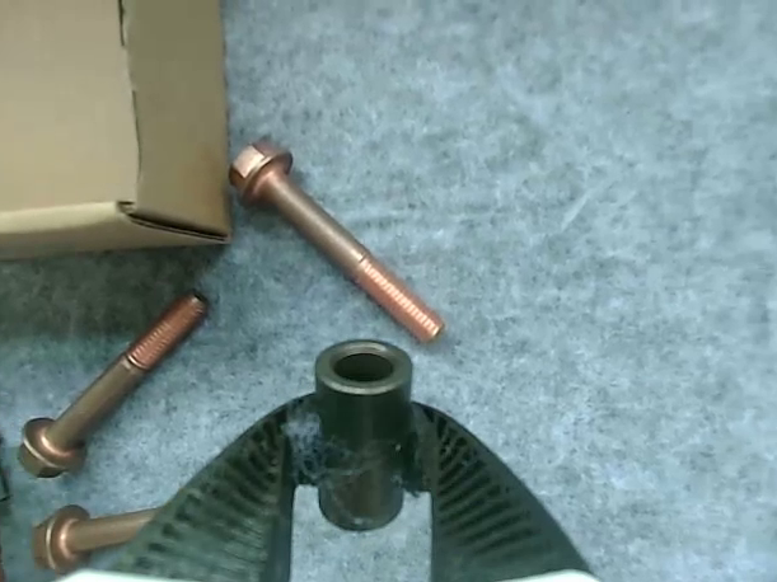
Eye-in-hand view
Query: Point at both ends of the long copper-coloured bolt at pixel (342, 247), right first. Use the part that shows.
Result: (437, 335) and (240, 153)
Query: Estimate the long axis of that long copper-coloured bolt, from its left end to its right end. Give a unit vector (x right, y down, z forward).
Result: x=0.73, y=0.68, z=-0.06
